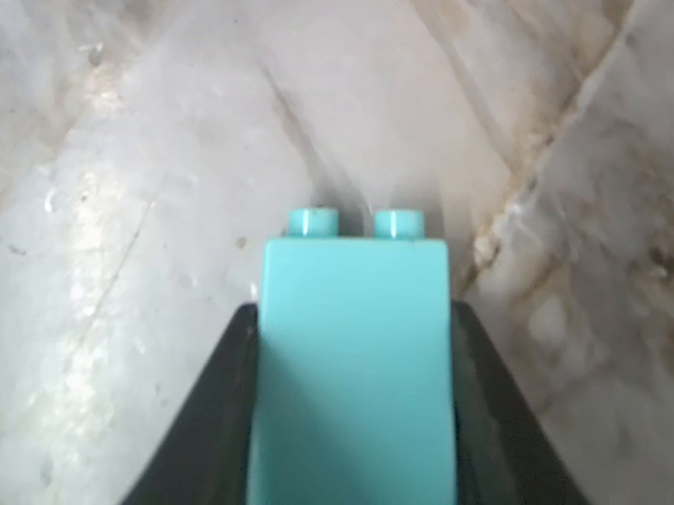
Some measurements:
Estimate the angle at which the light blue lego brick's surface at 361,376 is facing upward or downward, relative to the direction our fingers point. 44° upward
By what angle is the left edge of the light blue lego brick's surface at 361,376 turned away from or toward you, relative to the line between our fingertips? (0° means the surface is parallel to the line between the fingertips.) 0°
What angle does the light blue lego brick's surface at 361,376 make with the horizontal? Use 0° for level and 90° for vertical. 2°
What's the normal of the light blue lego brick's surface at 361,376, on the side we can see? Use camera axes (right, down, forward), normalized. [-0.03, 0.06, -1.00]
